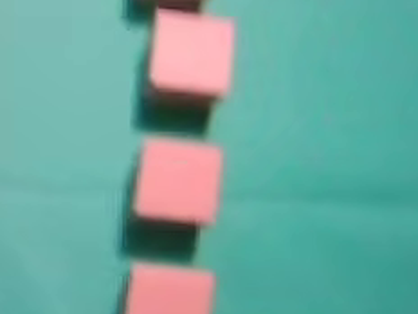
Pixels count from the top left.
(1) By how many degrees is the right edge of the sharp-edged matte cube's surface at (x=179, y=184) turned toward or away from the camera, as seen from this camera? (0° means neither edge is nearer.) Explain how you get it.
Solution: Normal (right, down, forward): (0.12, -0.18, -0.98)
Result: 5 degrees away
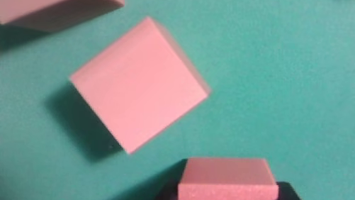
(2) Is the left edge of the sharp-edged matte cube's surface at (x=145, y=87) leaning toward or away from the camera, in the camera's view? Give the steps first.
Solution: Normal (right, down, forward): (-0.15, 0.08, -0.99)
Result: away
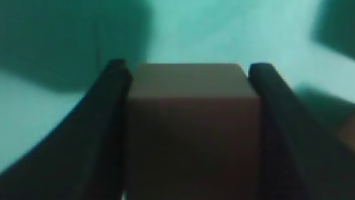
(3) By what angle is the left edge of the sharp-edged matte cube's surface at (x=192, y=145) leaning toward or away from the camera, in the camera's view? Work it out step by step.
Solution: Normal (right, down, forward): (0.02, 0.29, -0.96)
Result: 3 degrees toward
